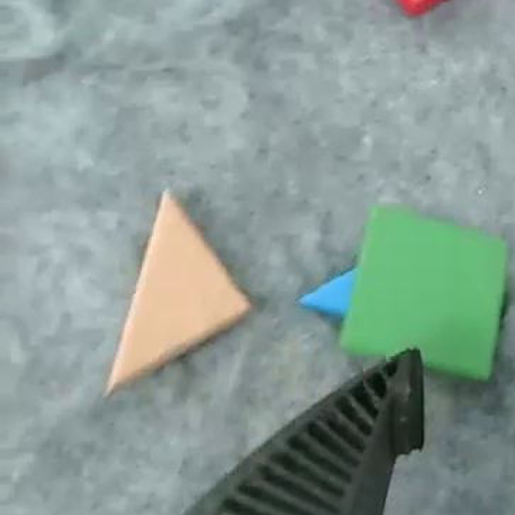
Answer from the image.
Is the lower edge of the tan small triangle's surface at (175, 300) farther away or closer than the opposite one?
closer
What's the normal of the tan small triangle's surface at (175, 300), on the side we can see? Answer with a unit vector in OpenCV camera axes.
(0.02, -0.26, -0.97)
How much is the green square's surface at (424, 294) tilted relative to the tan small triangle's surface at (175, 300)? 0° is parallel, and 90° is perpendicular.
6°
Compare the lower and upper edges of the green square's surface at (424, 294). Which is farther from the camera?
upper
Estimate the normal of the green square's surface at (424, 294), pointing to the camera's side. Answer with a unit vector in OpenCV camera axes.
(-0.07, -0.20, -0.98)
